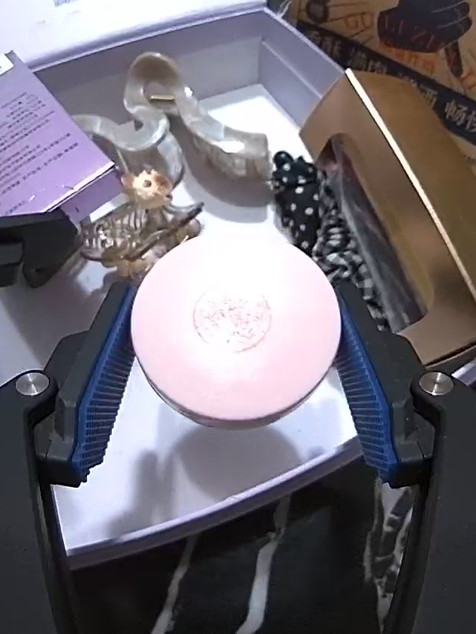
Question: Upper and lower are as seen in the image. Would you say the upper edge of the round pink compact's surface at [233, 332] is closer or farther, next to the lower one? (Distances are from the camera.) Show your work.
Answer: Normal (right, down, forward): x=-0.02, y=-0.36, z=-0.93
Result: farther

